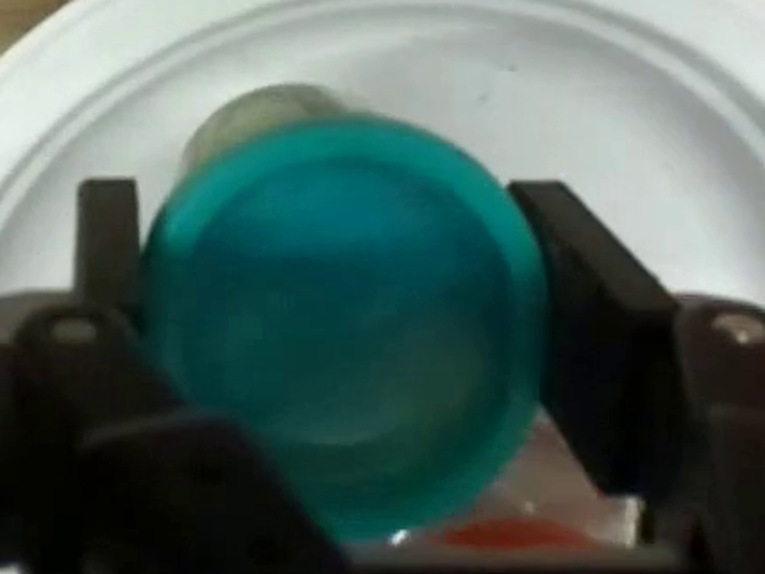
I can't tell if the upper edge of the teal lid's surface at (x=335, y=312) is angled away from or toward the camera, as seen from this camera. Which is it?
toward
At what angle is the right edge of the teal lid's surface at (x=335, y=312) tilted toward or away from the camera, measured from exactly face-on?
5 deg away
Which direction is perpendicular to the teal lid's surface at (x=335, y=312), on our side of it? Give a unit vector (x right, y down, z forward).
x=0.12, y=0.23, z=-0.97
